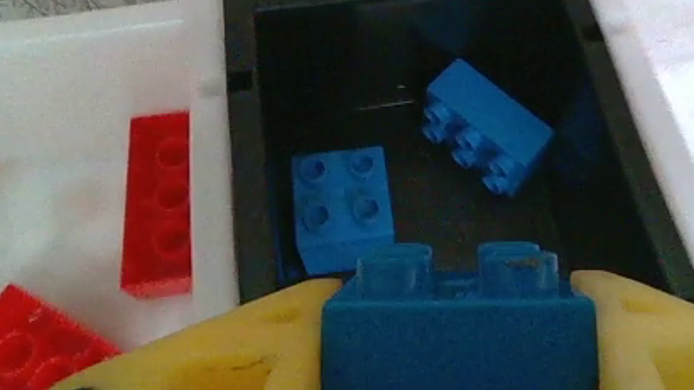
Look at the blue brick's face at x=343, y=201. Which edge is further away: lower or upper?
upper
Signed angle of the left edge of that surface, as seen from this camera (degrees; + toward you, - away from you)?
-2
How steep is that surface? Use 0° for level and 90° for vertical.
2 degrees
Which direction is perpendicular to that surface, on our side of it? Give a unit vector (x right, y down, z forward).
(-0.03, -0.35, -0.94)
